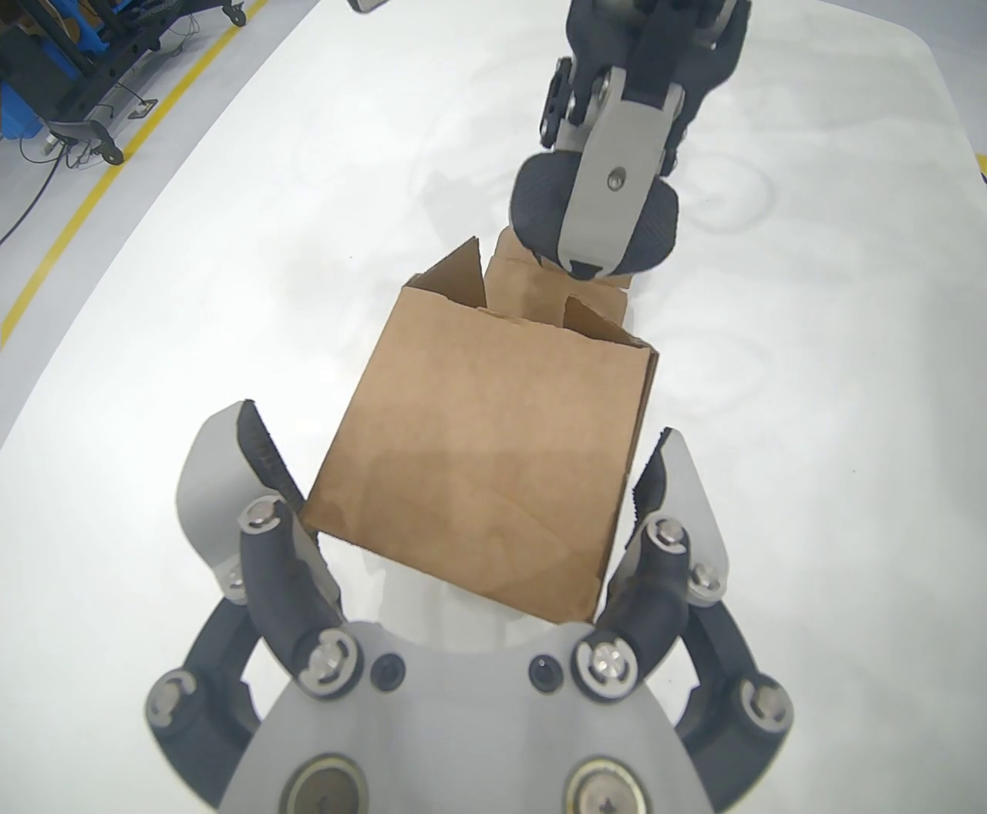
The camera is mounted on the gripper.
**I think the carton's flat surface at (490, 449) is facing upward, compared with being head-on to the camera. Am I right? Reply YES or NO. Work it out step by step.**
Normal (right, down, forward): [-0.03, -0.38, -0.92]
Result: YES

